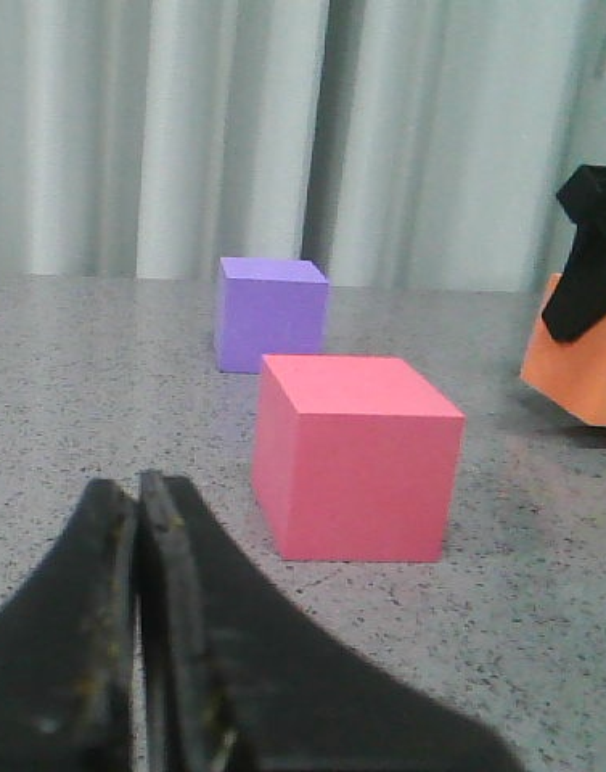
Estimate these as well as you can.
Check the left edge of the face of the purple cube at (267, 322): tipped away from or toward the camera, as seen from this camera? Toward.
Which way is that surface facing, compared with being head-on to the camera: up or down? Down.
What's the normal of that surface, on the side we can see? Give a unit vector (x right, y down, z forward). x=0.17, y=0.38, z=-0.91
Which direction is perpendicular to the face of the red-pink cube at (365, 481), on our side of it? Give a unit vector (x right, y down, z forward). x=0.21, y=0.38, z=-0.90
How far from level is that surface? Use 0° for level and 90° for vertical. 89 deg.
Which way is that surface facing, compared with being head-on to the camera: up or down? Down.
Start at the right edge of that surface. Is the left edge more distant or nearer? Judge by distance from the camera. Nearer.
